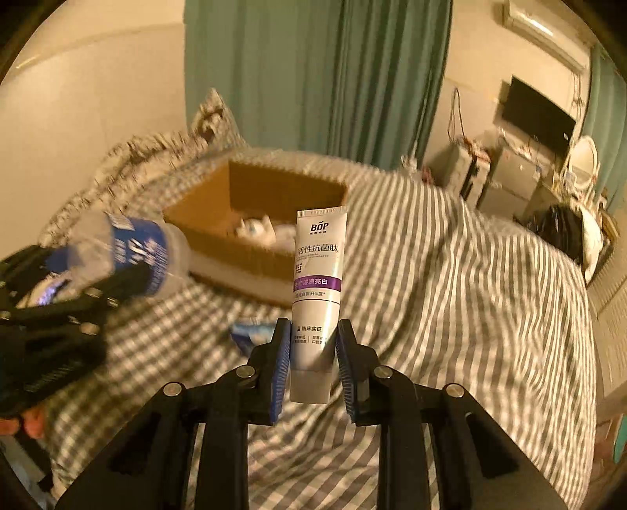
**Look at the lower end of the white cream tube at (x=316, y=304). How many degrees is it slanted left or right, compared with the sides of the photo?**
5 deg left.

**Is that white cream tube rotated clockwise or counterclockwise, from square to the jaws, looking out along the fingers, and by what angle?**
6 deg clockwise.

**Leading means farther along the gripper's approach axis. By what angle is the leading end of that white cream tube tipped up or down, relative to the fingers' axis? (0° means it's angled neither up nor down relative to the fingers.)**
60 deg up.

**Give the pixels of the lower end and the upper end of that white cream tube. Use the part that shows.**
(x=307, y=403) and (x=324, y=204)

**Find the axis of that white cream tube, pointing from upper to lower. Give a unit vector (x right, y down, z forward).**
[-0.09, 0.95, -0.30]

